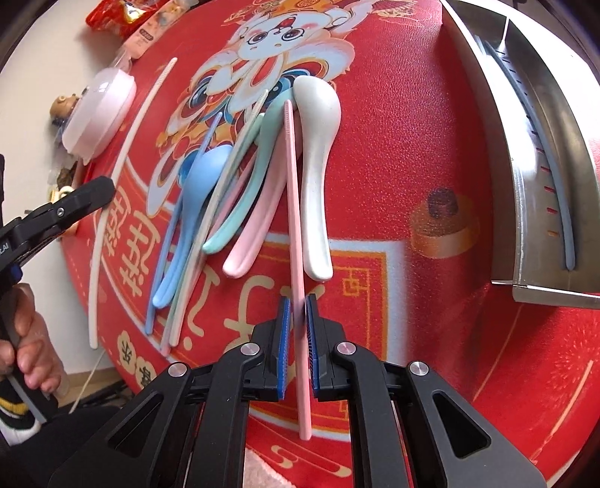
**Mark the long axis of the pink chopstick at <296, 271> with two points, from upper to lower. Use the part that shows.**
<287, 100> and <305, 440>

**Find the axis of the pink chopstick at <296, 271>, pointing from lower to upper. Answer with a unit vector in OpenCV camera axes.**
x=-0.05, y=-0.99, z=0.16

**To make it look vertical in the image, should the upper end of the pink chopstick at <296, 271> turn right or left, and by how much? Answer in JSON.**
{"turn": "right", "degrees": 3}

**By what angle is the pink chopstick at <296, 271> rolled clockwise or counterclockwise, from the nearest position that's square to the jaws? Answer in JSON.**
{"direction": "counterclockwise", "degrees": 3}

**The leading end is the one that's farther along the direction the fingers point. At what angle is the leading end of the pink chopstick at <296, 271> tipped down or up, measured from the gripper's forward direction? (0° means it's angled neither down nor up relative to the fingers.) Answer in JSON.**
{"direction": "up", "degrees": 67}

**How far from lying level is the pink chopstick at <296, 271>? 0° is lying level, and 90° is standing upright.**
0°

